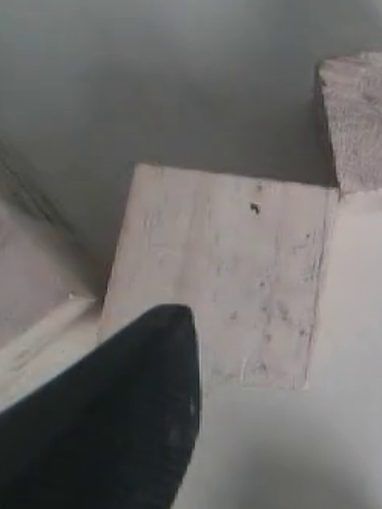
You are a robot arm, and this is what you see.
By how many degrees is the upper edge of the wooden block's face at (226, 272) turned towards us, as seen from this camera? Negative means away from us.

-4

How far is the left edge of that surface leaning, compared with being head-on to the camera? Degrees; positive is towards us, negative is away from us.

-7

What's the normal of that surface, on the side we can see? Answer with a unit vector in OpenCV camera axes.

[-0.17, -0.10, -0.98]

